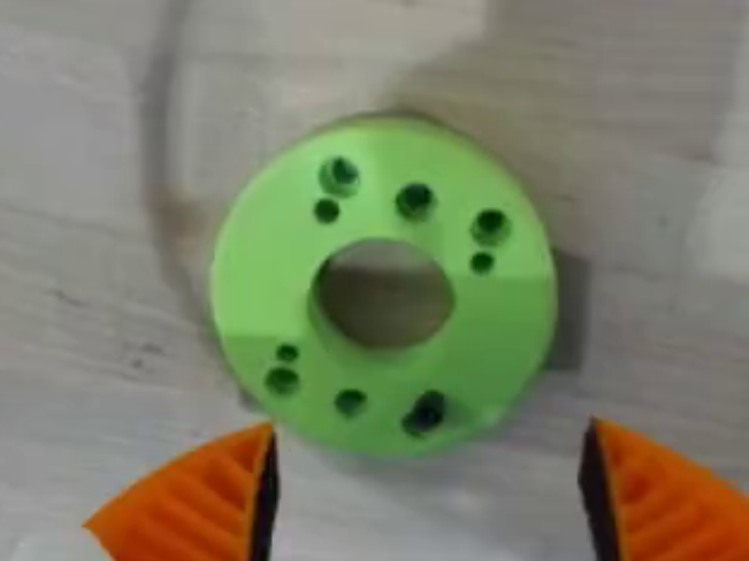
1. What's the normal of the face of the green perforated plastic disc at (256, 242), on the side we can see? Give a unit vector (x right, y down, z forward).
(-0.09, 0.32, -0.94)
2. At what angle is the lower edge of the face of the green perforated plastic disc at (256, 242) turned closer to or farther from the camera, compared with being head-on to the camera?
Farther from the camera by 17°.
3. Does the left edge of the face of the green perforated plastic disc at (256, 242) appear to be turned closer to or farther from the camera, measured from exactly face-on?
Farther from the camera.
